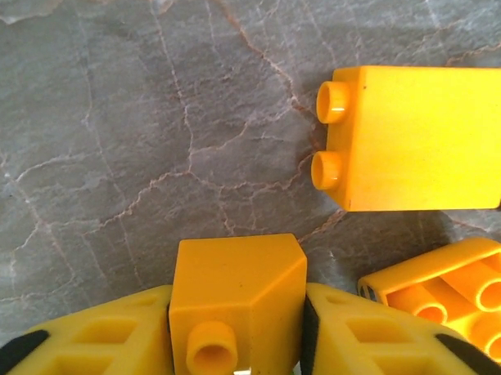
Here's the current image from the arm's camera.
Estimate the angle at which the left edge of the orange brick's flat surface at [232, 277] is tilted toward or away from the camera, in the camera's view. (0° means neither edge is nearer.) 3 deg away
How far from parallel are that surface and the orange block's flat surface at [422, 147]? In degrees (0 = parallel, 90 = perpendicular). 84 deg
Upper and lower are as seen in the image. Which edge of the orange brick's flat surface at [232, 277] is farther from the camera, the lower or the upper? upper
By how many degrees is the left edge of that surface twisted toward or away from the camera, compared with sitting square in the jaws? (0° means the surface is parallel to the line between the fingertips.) 0 deg
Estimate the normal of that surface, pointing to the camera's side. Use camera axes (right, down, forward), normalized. x=-0.01, y=-0.91, z=-0.41
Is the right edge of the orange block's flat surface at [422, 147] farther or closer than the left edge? farther
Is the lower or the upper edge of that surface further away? lower
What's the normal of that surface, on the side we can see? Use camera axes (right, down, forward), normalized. x=0.12, y=0.30, z=-0.95
